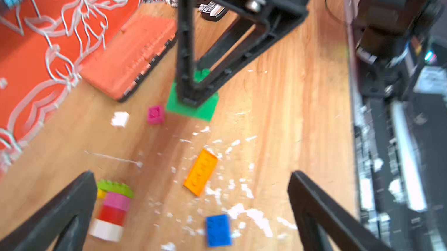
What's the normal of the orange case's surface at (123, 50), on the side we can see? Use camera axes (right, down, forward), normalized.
[-0.18, -0.45, -0.87]
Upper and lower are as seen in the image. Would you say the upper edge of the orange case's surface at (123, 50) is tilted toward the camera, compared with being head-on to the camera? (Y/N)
N
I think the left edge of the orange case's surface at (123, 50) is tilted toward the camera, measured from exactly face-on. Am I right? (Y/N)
N
